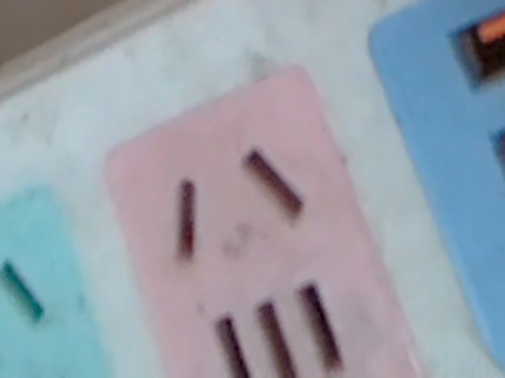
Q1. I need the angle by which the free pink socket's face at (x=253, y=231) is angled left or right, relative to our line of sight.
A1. 31° left

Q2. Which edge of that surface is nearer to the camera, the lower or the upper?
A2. upper

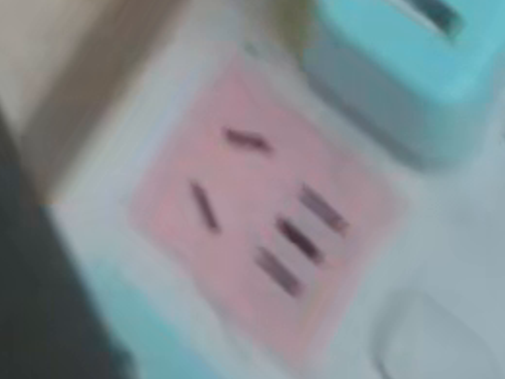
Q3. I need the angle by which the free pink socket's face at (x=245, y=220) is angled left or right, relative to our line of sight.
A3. 1° left

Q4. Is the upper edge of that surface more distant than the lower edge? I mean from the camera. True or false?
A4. true

